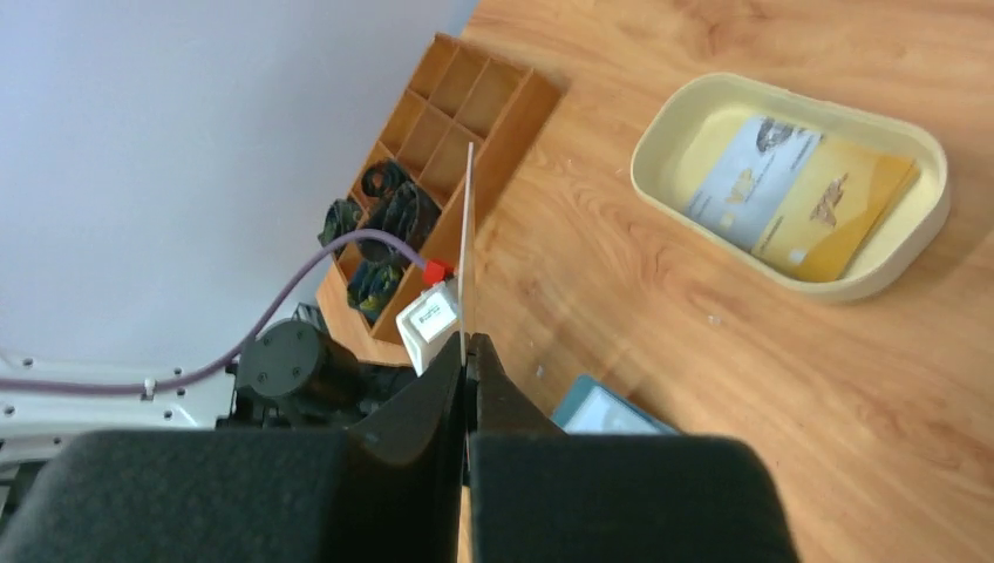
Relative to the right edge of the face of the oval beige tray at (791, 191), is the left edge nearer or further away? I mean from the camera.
further away
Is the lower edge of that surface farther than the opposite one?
no
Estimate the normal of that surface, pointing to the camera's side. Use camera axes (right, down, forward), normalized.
(-0.71, -0.28, -0.65)
